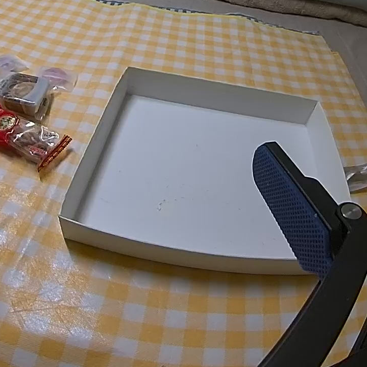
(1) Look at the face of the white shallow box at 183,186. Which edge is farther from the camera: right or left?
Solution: the right edge
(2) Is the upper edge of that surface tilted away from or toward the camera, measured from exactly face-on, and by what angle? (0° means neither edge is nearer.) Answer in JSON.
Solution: {"direction": "away", "degrees": 35}
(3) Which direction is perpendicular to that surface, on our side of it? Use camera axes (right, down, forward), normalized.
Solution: x=0.18, y=-0.57, z=-0.80
